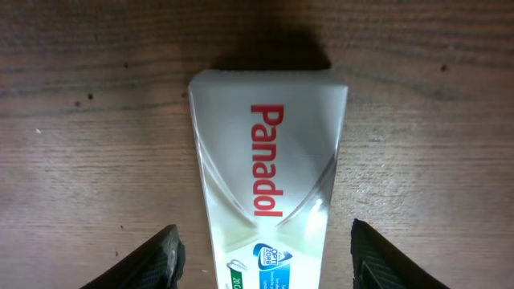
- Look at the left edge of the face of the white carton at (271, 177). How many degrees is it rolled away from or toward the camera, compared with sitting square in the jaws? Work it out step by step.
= Normal (right, down, forward): [-0.06, 0.43, -0.90]
Line between the fingertips: [1.00, 0.01, 0.00]
Result: Away by 3 degrees
